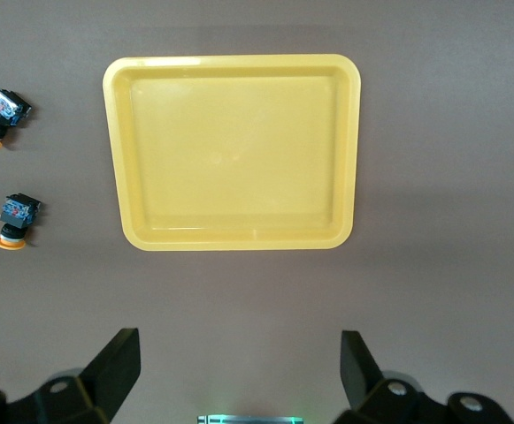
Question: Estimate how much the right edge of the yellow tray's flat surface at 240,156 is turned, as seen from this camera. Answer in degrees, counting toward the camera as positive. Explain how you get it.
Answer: Normal (right, down, forward): (-0.03, 0.28, -0.96)
Result: 4

